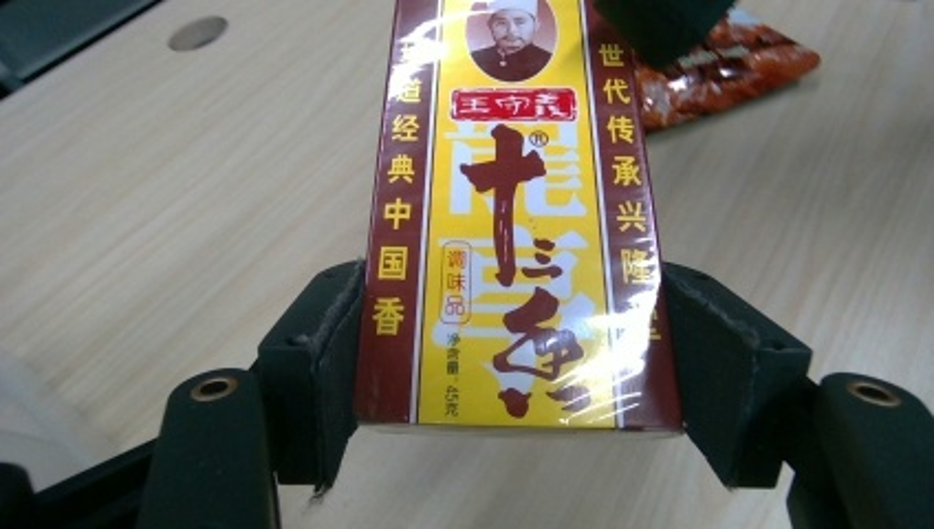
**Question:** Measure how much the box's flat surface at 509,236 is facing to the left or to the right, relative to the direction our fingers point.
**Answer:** left by 1°

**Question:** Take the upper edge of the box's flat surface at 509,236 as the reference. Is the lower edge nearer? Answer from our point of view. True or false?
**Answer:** true

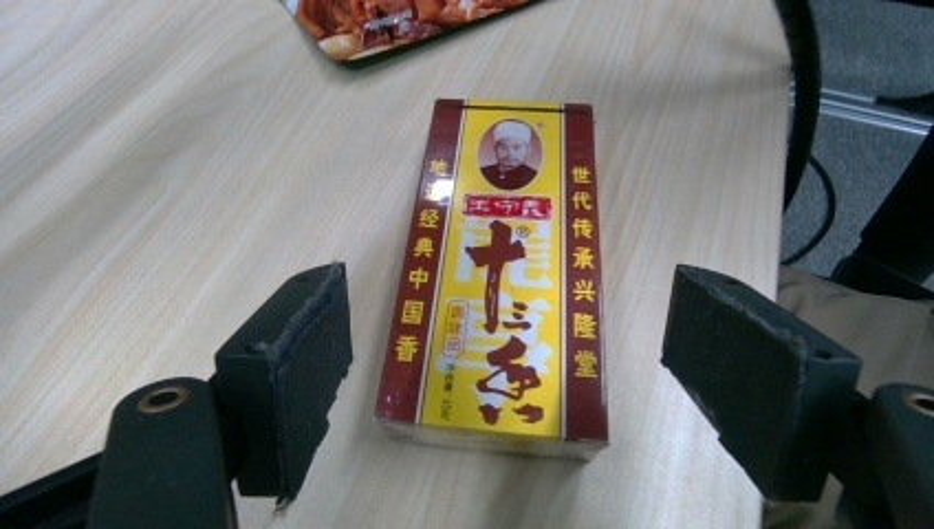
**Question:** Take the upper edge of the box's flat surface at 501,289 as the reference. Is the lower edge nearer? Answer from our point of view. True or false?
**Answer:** true

